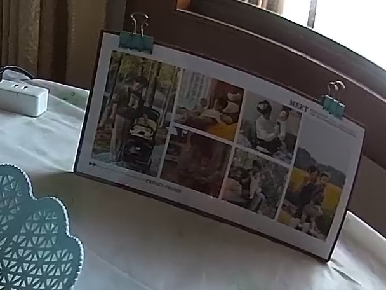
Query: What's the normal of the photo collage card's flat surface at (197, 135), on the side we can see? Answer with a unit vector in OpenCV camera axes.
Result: x=0.13, y=0.05, z=-0.99
